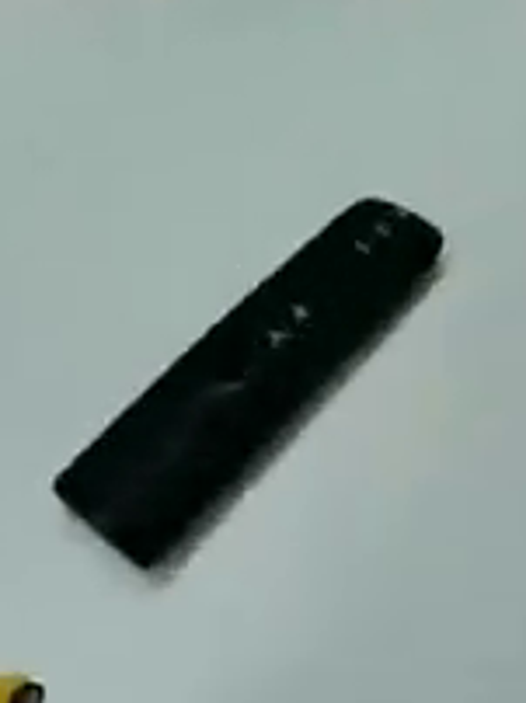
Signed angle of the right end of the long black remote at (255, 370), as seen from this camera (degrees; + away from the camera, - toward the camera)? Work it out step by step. Ends: right (418, 211); left (95, 532)
Axis, left to right (right, down, forward): x=0.65, y=-0.64, z=0.42
Result: 26
